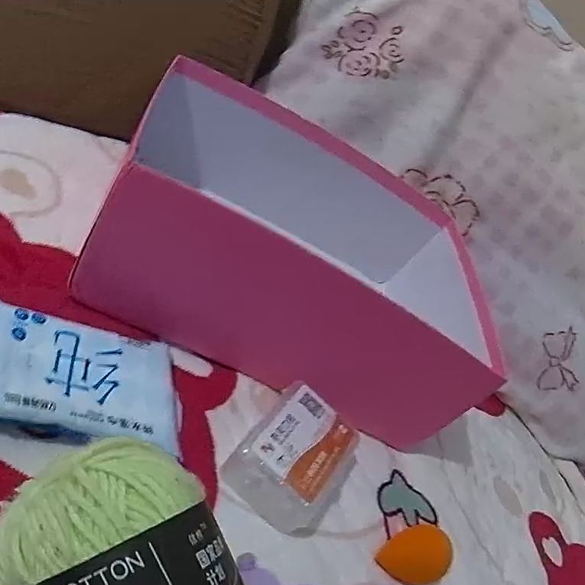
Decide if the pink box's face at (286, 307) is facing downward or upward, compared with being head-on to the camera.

Down.

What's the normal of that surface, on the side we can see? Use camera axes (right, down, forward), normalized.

[-0.01, 0.64, -0.77]

